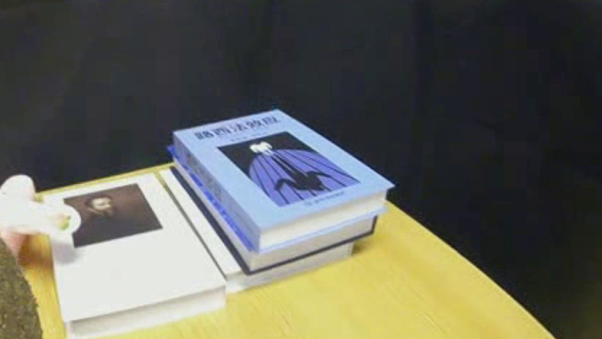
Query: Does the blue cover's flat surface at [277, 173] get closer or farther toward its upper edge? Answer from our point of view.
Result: Farther
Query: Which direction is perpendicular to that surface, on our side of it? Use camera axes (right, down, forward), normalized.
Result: x=0.04, y=-0.86, z=-0.50
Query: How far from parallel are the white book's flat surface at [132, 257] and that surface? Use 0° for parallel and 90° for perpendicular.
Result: 2°
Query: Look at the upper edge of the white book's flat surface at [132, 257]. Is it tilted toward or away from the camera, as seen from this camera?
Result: Away from the camera
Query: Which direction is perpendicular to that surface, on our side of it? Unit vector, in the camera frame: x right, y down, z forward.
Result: x=0.06, y=-0.87, z=-0.48
